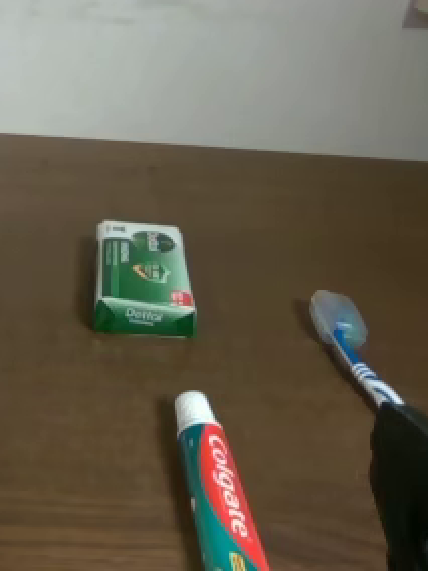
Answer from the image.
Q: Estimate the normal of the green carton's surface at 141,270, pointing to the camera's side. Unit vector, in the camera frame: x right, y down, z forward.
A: x=0.19, y=-0.78, z=-0.59
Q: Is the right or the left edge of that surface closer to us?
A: Left
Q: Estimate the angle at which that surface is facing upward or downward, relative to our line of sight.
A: Up by 53°
